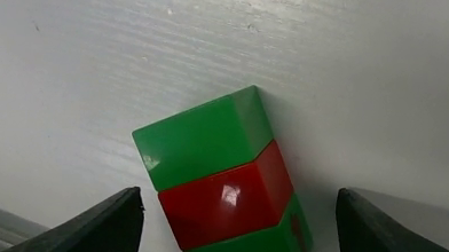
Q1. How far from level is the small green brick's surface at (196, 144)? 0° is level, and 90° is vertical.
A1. 4 degrees.

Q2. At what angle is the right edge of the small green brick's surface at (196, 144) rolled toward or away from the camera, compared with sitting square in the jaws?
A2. Toward the camera by 12 degrees.

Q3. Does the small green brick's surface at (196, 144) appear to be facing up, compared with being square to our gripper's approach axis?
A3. Yes.

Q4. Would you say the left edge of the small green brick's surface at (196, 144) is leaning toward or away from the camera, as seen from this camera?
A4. Away from the camera.

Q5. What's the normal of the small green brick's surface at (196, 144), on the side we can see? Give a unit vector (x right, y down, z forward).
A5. x=-0.29, y=0.13, z=-0.95

